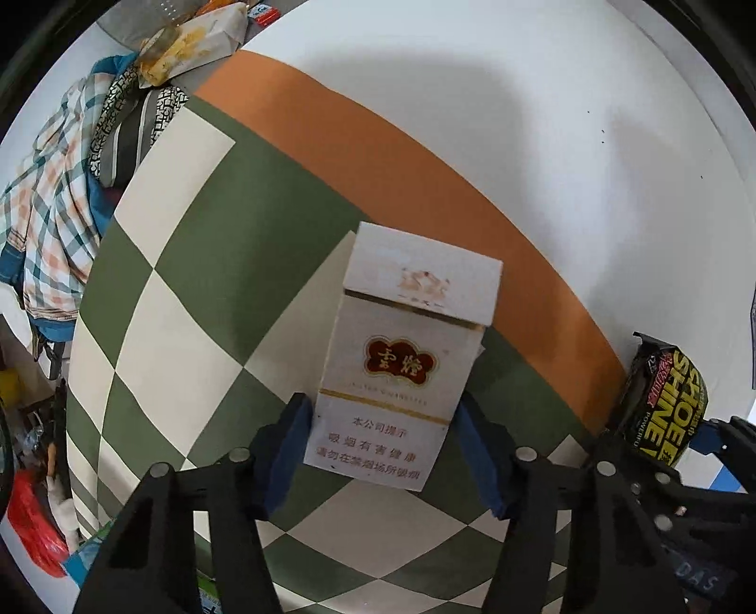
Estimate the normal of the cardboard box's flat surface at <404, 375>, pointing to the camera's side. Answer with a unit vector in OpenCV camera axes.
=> x=-0.05, y=0.07, z=-1.00
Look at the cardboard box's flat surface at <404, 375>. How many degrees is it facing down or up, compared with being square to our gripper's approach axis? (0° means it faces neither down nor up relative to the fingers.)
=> up by 8°
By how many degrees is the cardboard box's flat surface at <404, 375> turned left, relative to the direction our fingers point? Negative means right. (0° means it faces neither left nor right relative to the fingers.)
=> 3
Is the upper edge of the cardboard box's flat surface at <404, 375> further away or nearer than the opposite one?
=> nearer
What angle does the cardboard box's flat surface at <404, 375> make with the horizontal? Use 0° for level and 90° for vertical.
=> 1°
